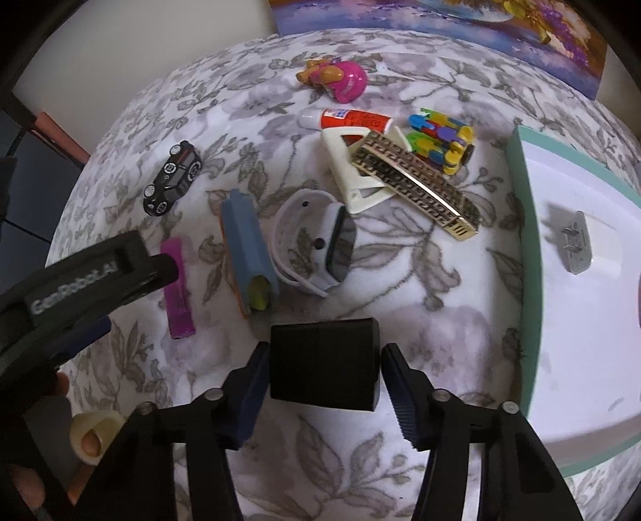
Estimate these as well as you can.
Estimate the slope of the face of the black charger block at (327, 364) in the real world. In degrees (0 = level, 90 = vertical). 7°
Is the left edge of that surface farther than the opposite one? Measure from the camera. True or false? true
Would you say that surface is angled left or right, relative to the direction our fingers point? left
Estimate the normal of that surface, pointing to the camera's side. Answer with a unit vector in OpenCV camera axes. x=-0.32, y=-0.28, z=-0.91
